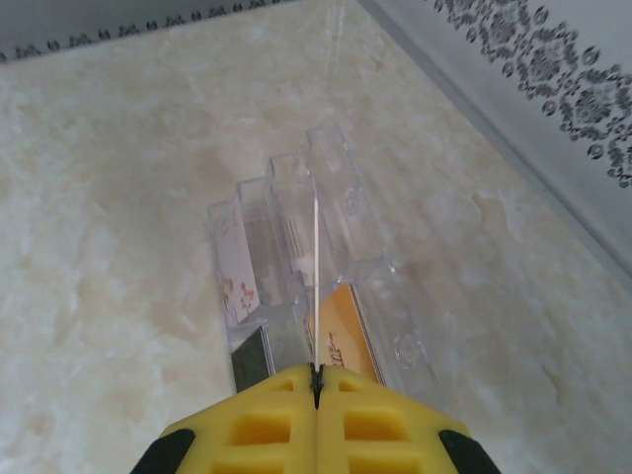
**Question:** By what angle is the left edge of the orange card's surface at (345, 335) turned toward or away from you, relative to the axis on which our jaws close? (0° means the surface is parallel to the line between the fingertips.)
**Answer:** Away by 56°

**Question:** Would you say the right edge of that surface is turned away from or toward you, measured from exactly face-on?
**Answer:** Toward

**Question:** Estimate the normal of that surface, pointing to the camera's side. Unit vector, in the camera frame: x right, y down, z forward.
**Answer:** [-0.83, -0.06, -0.56]

